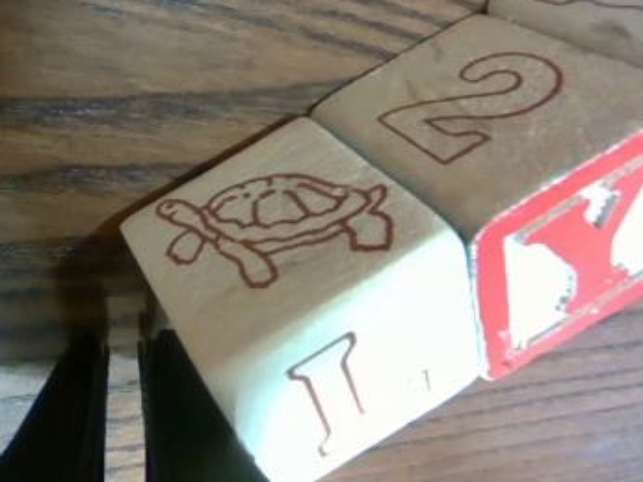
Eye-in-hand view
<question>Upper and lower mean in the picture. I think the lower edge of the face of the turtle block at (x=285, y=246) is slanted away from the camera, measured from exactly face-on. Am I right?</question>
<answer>no</answer>
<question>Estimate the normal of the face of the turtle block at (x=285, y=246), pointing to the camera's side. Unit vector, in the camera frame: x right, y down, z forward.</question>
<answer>x=-0.07, y=-0.52, z=-0.85</answer>
